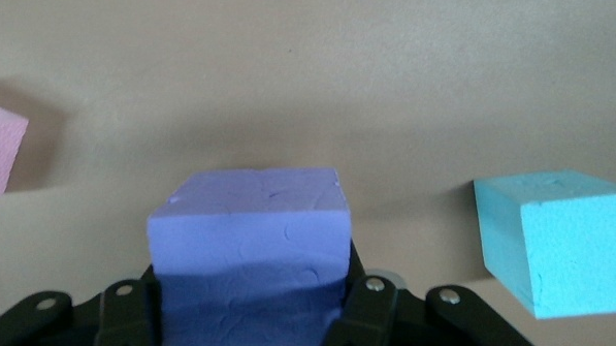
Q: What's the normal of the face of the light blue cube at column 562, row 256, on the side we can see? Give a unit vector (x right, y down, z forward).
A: [-0.05, 0.19, -0.98]
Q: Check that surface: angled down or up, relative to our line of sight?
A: down
